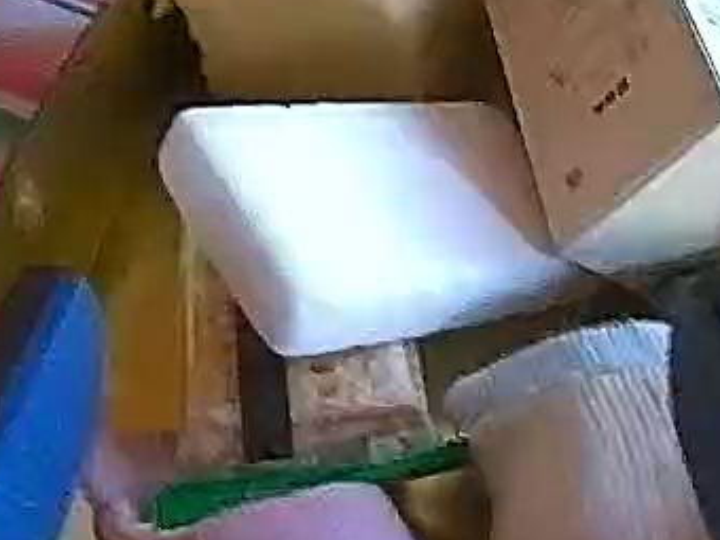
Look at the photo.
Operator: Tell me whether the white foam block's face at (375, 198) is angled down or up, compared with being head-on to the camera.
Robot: up
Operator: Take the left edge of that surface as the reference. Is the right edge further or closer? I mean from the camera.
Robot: further
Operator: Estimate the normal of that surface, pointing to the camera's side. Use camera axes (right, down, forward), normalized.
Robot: x=0.41, y=-0.66, z=-0.63
